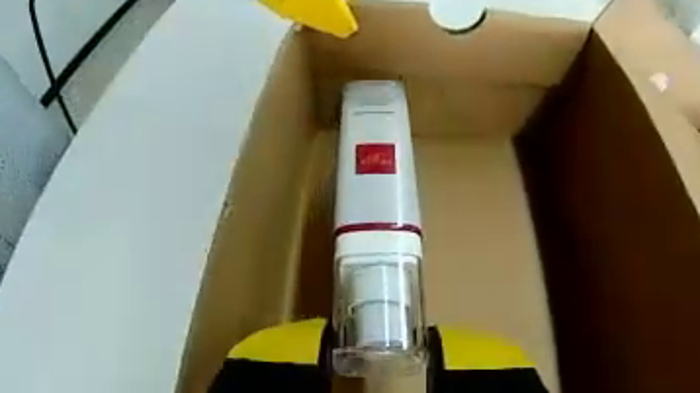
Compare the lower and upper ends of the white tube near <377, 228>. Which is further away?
upper

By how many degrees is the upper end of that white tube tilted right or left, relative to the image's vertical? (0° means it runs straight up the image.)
left by 2 deg

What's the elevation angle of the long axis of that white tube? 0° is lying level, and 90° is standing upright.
2 deg

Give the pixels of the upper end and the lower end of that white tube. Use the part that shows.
<373, 82> and <383, 374>

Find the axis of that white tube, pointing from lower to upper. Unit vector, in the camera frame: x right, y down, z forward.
(0.01, -0.82, 0.57)

